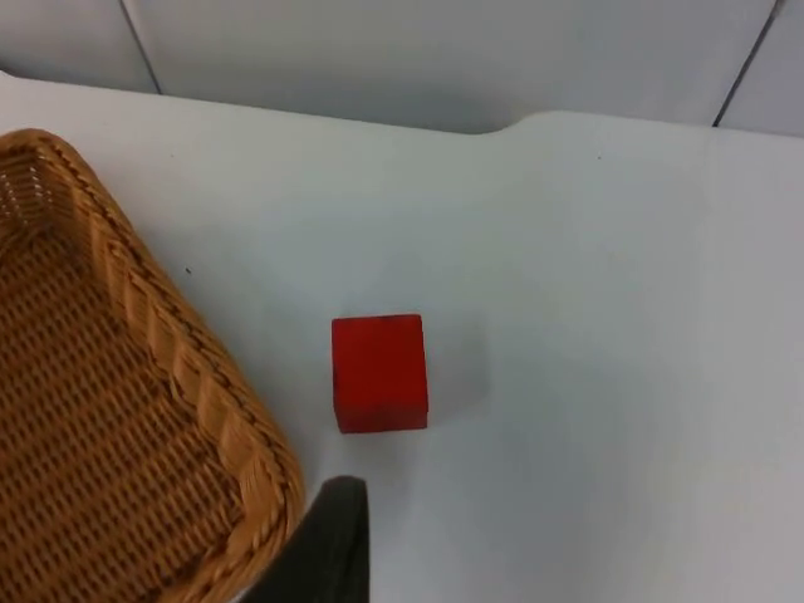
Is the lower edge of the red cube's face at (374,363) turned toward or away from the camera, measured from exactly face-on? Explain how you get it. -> Normal (right, down, forward): (-0.03, -0.47, -0.88)
Result: Toward the camera.
